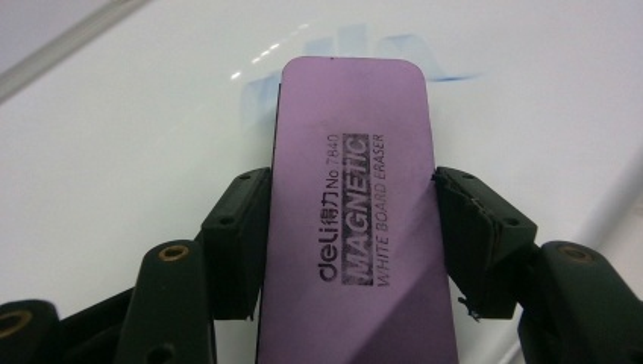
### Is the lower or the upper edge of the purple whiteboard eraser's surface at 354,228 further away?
upper

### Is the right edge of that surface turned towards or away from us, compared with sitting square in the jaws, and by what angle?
away by 1°

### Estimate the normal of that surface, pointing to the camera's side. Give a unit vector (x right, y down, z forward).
x=0.02, y=-0.38, z=-0.92

